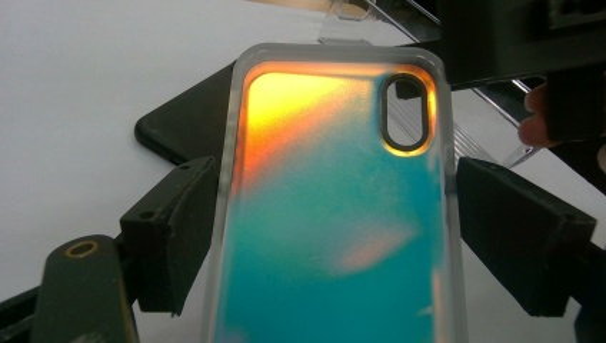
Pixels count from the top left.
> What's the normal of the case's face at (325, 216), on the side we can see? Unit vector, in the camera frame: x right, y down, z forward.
[-0.07, -0.26, -0.96]
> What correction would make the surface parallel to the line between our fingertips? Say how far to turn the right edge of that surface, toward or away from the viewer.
turn it away from the viewer by 4°
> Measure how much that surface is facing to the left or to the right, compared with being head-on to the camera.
0°
